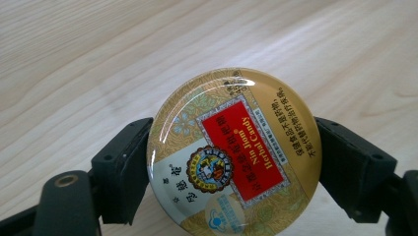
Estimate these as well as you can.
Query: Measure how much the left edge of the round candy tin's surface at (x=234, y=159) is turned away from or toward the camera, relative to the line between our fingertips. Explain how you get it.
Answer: Normal (right, down, forward): [0.04, -0.02, -1.00]
Line between the fingertips: [1.00, 0.00, 0.00]
Result: 3 degrees toward
